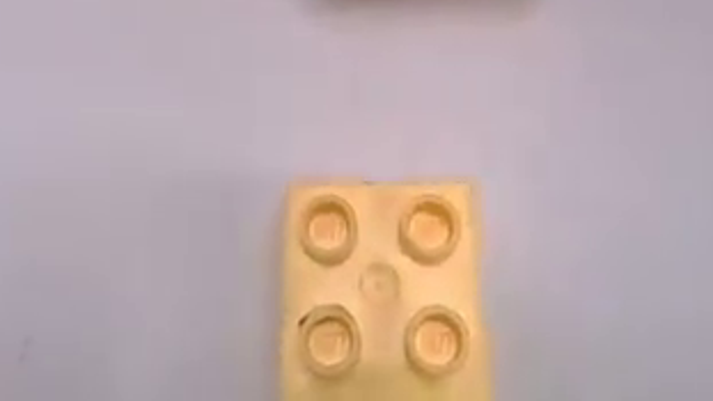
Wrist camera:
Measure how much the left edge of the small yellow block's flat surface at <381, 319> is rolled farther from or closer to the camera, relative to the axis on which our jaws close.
0 deg.
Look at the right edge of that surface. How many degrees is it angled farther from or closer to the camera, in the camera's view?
4 deg farther from the camera.
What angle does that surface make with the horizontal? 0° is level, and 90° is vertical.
2 deg.
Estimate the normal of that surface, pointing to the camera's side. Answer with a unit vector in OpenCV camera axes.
(0.04, -0.20, -0.98)
